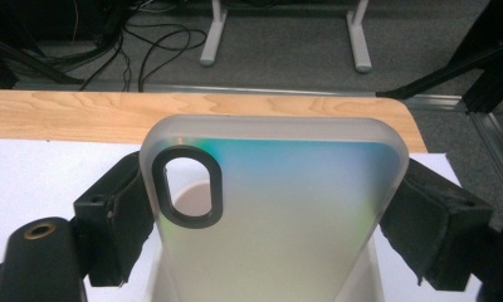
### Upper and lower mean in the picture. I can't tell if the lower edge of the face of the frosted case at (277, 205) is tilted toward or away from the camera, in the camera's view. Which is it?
away

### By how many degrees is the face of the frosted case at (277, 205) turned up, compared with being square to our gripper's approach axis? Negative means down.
-15

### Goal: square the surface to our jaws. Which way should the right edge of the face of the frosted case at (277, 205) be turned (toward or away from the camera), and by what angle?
turn it away from the camera by 1°

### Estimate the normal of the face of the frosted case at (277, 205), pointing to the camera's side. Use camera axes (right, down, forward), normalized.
x=0.03, y=0.54, z=-0.84

